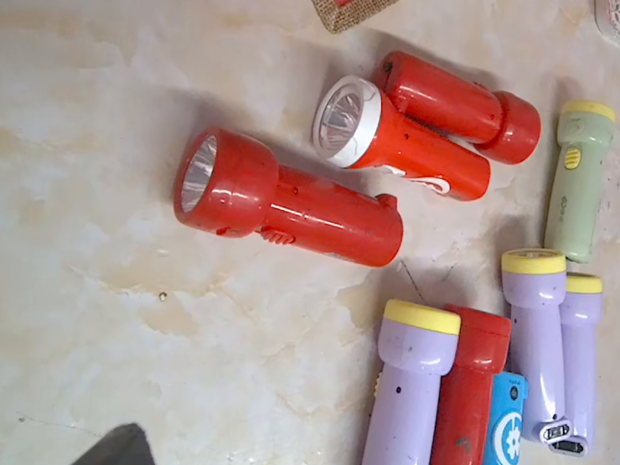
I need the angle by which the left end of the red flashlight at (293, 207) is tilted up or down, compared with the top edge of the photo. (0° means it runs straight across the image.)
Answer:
17° up.
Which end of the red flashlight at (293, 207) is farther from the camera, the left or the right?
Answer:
The right end.
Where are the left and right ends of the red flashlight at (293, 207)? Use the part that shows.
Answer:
(177, 171) and (401, 241)
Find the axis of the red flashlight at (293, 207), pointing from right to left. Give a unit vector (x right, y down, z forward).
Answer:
(-0.78, -0.22, -0.58)
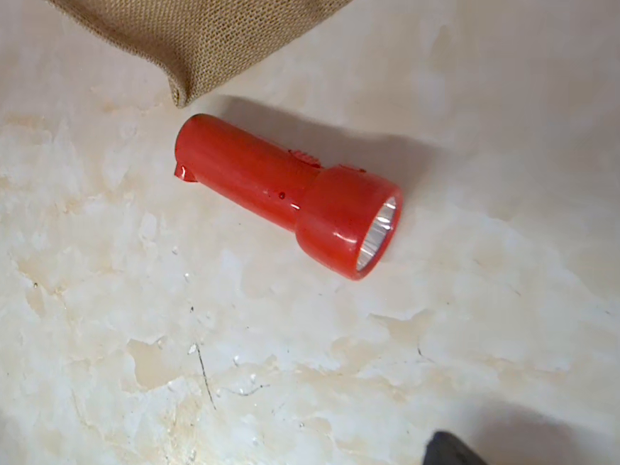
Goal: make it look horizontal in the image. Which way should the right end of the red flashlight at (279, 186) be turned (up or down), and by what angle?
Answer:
Turn it 28° up.
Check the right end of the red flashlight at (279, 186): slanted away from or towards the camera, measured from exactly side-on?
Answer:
Towards the camera.
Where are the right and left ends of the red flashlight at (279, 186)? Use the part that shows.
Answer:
(388, 244) and (178, 132)
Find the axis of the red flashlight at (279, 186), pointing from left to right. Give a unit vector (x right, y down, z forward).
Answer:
(0.80, 0.44, -0.42)
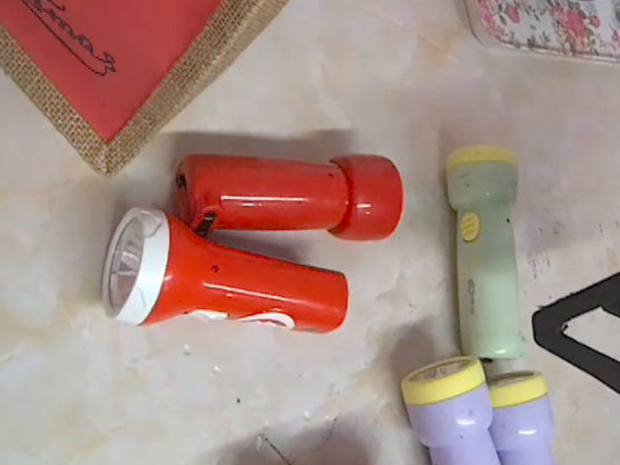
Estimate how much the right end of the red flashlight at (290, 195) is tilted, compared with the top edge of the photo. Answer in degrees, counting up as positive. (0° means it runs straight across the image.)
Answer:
-2
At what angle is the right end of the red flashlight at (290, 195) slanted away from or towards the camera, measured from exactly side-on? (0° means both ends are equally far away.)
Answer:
29° away from the camera.
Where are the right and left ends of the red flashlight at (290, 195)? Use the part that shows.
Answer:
(402, 200) and (175, 191)
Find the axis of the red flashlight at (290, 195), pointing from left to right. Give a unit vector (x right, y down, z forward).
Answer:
(0.87, 0.01, 0.49)
